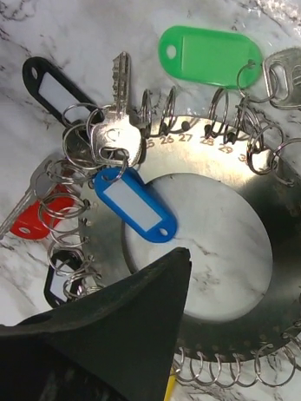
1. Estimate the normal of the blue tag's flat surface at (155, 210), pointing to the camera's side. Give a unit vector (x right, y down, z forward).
(-0.36, 0.39, -0.85)
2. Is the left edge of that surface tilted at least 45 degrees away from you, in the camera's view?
Nope.
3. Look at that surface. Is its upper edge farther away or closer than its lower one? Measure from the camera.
Closer.
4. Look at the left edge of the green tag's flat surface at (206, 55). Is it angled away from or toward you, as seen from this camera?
Away from me.
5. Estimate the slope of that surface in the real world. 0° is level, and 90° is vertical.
1 degree.
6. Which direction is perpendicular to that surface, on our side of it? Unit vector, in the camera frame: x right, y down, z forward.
(-0.55, 0.26, -0.80)
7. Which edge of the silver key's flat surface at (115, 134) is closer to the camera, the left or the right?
The right edge.
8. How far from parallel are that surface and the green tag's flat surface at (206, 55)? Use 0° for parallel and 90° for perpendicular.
15 degrees.
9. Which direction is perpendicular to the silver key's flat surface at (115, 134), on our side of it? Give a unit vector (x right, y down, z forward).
(-0.49, 0.02, -0.87)
